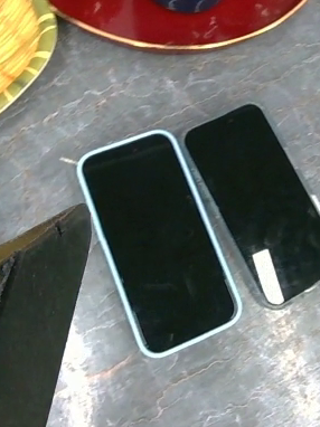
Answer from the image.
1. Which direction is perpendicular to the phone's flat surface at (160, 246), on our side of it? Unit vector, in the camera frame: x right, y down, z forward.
[0.03, -0.12, -0.99]
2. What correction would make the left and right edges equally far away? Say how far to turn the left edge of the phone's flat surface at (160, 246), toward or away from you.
turn it away from me by 2°
